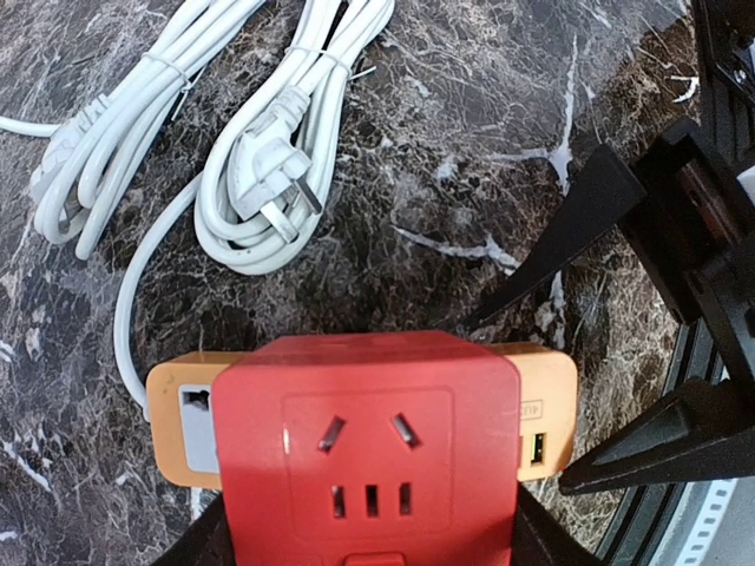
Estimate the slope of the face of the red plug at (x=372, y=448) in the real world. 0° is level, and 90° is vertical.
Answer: 5°
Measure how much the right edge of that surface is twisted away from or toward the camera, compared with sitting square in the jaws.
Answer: 3° away from the camera
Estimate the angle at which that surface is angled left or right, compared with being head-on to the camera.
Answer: 3° right
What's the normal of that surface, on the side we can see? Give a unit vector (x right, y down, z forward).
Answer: [0.06, -0.04, -1.00]
